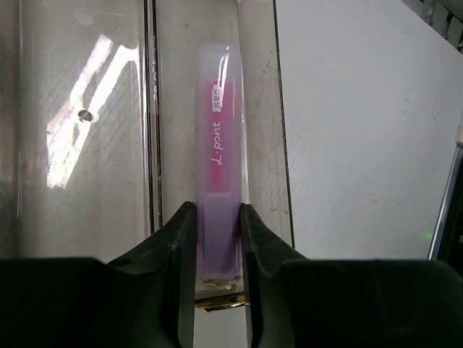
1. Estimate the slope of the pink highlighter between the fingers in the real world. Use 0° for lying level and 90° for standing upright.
6°.
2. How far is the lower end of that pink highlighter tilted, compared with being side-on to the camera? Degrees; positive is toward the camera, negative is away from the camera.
2
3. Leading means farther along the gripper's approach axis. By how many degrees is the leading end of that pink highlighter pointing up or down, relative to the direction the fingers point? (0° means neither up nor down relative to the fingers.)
Up by 40°.
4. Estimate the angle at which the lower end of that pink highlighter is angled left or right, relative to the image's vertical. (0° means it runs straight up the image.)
0°.
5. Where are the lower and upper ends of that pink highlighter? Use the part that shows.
(218, 279) and (217, 44)
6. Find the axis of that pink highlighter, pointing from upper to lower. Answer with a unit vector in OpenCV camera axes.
[0.00, 1.00, 0.00]
